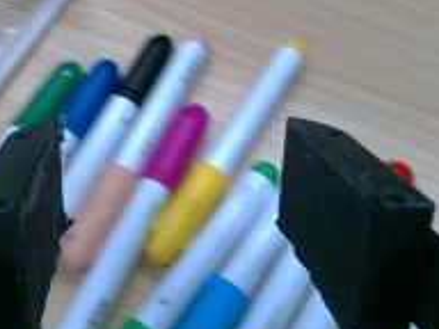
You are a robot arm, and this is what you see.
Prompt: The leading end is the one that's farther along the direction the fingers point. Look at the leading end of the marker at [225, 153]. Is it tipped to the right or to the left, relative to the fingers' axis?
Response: To the right.

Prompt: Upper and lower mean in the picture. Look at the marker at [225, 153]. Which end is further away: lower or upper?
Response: The upper end.

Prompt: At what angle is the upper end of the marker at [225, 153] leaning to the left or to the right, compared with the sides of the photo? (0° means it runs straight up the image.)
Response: 34° to the right.

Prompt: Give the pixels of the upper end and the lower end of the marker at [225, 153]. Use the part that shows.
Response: [300, 44] and [152, 260]

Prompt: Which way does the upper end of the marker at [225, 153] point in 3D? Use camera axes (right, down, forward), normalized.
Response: x=0.50, y=-0.73, z=0.46

